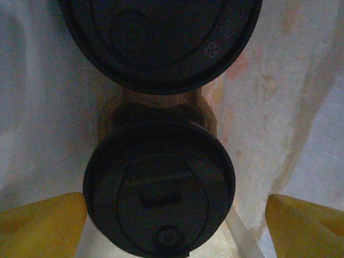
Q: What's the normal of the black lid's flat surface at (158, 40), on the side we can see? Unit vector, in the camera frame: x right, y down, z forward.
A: (0.08, 0.44, -0.90)
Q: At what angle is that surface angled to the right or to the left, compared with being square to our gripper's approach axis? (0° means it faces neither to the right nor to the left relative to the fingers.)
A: 6 degrees right
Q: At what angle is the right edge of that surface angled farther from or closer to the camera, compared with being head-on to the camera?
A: 1 degree farther
